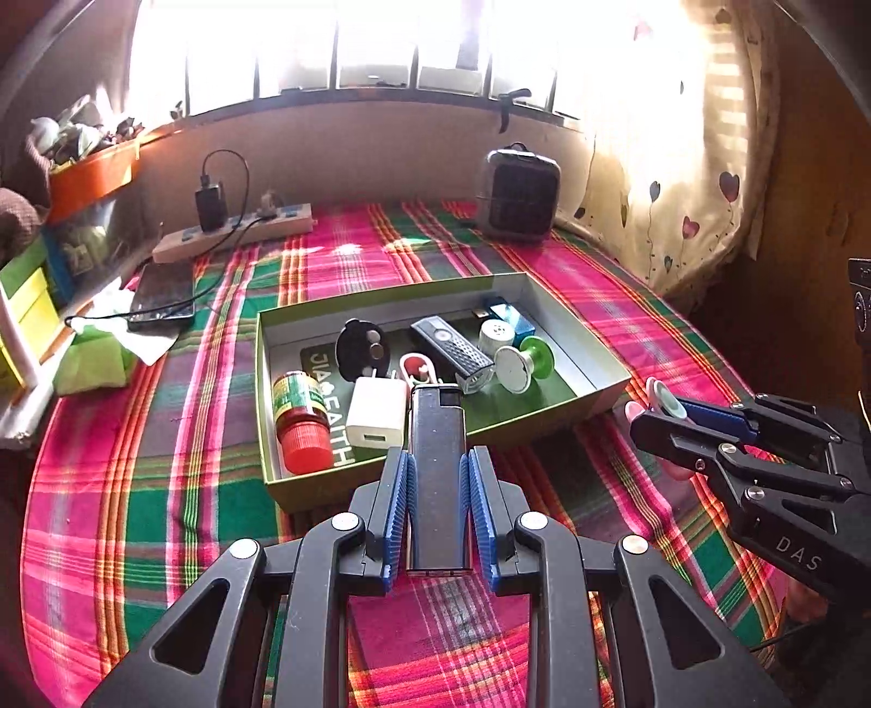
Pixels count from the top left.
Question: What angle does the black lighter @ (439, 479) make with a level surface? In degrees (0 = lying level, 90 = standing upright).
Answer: 6°

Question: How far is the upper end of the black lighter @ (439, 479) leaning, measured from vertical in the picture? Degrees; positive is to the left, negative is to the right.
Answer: 1

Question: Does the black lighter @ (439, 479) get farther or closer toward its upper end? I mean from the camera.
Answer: Farther

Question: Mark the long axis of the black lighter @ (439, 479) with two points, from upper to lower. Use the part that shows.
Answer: (437, 384) and (440, 574)

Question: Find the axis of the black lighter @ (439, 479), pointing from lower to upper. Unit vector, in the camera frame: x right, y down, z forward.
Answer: [-0.01, -0.74, 0.67]

